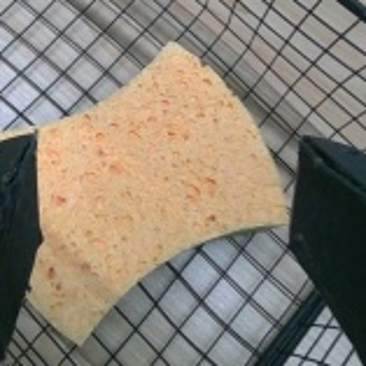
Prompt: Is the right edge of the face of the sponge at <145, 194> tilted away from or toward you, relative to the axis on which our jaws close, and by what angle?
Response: 3 degrees away

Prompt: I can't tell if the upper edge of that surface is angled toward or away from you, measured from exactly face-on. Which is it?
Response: Away

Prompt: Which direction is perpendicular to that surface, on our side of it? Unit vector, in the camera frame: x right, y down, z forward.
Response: [0.17, -0.21, -0.96]

